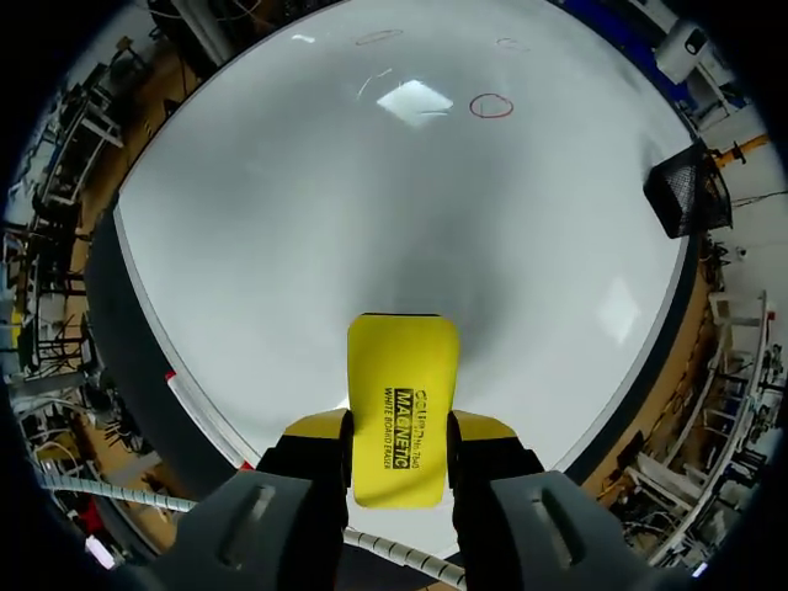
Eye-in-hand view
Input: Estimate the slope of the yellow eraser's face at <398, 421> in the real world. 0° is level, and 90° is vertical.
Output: 0°
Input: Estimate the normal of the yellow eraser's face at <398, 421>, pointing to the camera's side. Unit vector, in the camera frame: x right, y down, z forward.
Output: [-0.03, -0.05, -1.00]
